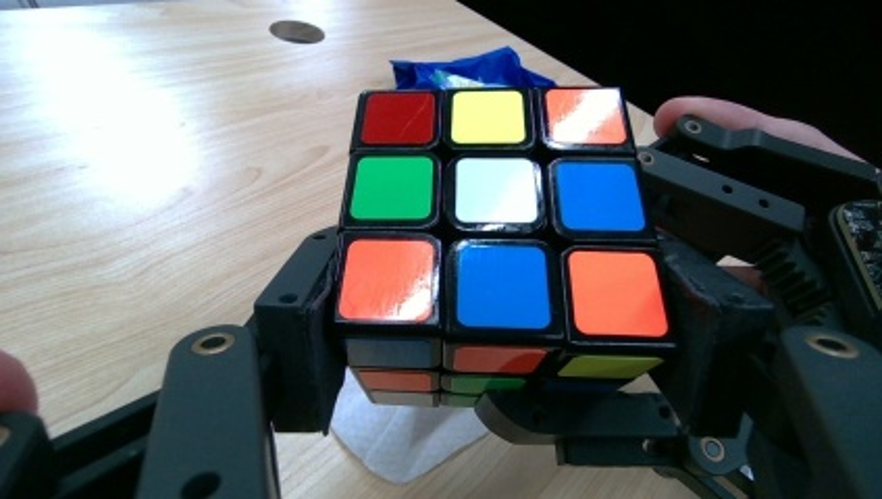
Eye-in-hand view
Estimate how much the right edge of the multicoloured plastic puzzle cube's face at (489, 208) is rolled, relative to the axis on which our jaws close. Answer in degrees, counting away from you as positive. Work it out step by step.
Normal (right, down, forward): [-0.03, -0.45, -0.89]
Line between the fingertips: [1.00, 0.00, 0.00]
Result: -2
